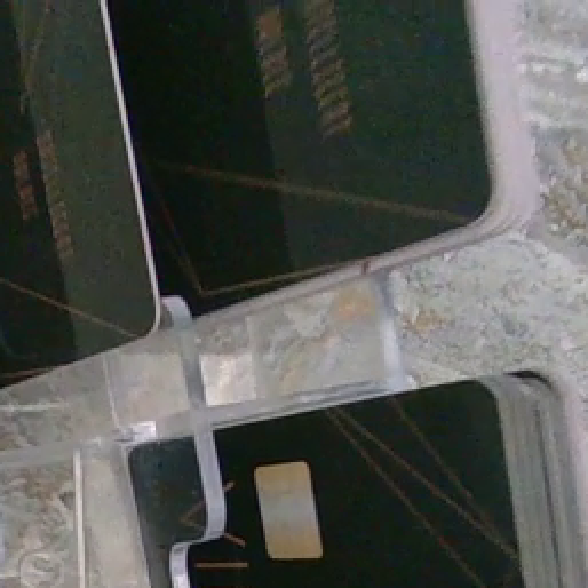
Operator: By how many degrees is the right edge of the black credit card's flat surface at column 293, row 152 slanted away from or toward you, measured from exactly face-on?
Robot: toward me by 40 deg
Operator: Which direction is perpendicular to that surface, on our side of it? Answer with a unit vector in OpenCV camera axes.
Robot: (-0.64, 0.07, -0.77)
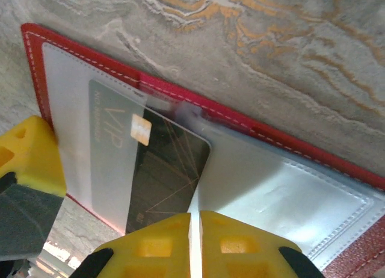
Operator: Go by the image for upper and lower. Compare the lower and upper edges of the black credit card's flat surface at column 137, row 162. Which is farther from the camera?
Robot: the lower edge
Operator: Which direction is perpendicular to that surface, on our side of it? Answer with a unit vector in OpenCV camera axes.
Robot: (-0.42, 0.49, -0.77)
